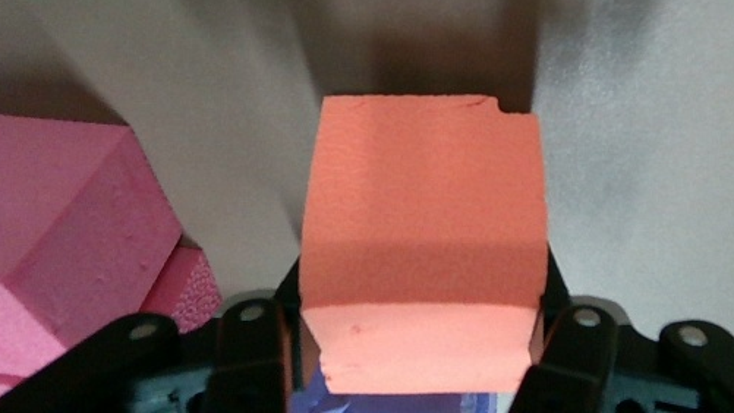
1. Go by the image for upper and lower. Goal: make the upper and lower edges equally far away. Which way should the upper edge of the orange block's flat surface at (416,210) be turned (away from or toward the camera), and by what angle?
Turn it toward the camera by 25 degrees
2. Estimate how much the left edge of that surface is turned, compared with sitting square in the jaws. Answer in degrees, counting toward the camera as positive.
3
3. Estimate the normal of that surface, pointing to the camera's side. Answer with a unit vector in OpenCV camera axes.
(-0.11, -0.42, -0.90)
